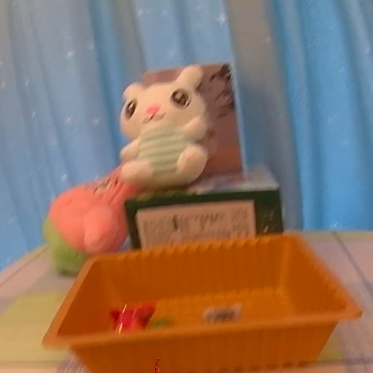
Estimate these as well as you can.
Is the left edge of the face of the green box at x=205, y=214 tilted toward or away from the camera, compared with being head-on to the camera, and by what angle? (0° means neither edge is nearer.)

5° away.

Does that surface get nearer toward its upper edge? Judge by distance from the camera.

Yep.

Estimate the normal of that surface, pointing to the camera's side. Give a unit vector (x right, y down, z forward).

(-0.13, 0.11, -0.99)

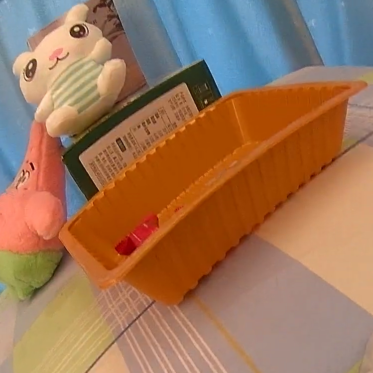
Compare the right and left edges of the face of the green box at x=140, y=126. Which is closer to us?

Left.

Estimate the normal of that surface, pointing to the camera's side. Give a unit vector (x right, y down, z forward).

(0.30, 0.12, -0.95)

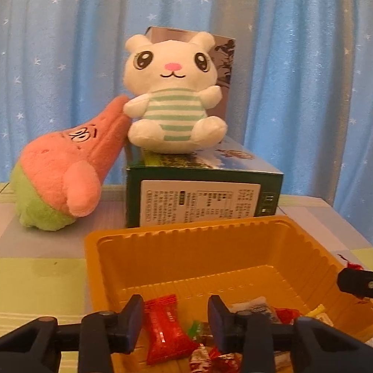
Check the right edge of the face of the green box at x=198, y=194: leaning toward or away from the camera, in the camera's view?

Away.

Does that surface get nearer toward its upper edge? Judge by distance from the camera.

Yep.

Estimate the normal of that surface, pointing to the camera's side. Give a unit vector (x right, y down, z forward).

(0.22, 0.32, -0.92)

